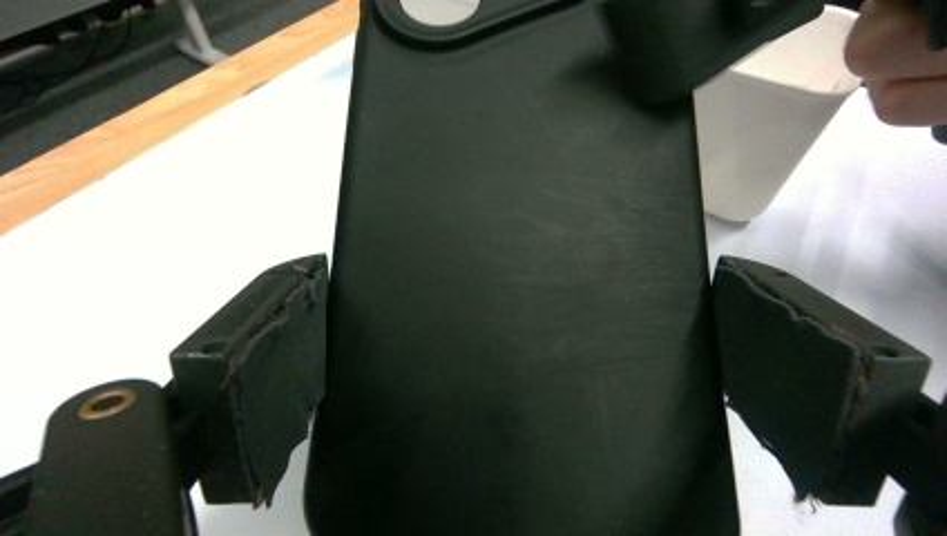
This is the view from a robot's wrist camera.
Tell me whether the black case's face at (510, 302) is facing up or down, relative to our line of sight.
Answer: Up
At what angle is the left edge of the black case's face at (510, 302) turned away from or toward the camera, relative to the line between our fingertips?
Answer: Away from the camera by 4°
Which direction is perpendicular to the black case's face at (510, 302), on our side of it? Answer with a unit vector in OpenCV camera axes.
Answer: [-0.07, -0.25, -0.97]
